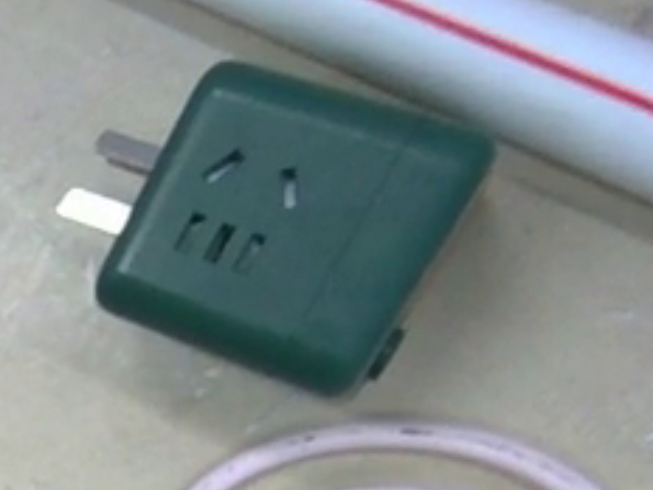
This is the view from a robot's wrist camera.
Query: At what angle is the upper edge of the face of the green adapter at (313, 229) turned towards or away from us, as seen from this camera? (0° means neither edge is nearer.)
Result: 7 degrees away.
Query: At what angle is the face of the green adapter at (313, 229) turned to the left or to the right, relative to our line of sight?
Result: 4 degrees left.
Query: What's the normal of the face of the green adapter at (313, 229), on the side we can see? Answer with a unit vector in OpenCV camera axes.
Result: x=-0.06, y=-0.12, z=-0.99
